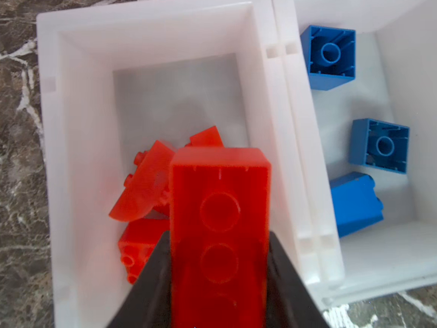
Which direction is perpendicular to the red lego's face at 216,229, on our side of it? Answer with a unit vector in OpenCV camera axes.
x=0.05, y=0.32, z=-0.95
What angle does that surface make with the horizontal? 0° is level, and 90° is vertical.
13°
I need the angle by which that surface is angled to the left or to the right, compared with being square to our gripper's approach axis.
2° to the right
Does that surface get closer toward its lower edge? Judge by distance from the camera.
no
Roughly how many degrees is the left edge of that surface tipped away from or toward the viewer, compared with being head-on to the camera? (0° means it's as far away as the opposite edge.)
3° toward the viewer
